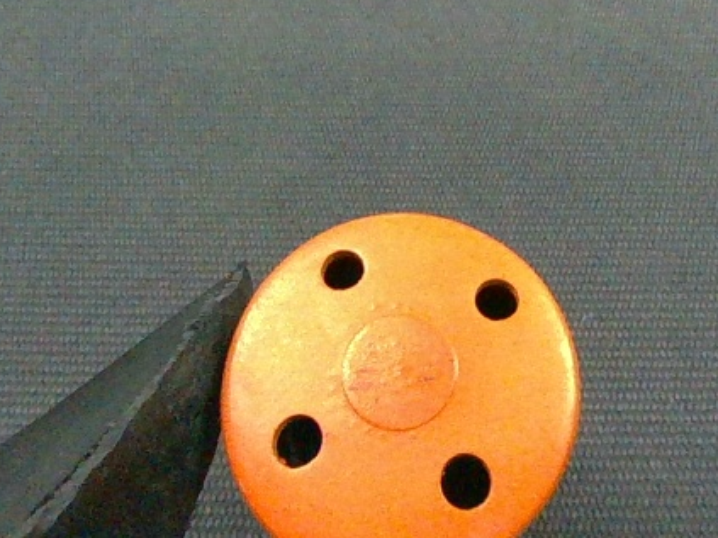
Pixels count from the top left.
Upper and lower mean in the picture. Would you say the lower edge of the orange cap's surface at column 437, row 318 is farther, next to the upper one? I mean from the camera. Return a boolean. false
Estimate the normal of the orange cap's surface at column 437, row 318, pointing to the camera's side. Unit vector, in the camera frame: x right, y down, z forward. x=-0.14, y=-0.38, z=-0.92
